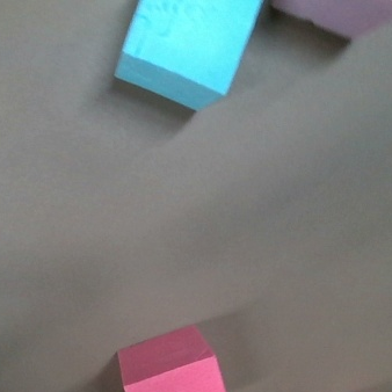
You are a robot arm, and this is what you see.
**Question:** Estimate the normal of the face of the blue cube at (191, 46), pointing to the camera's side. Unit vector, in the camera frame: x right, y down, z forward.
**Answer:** [0.23, 0.05, -0.97]

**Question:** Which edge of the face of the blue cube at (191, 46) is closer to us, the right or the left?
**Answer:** left

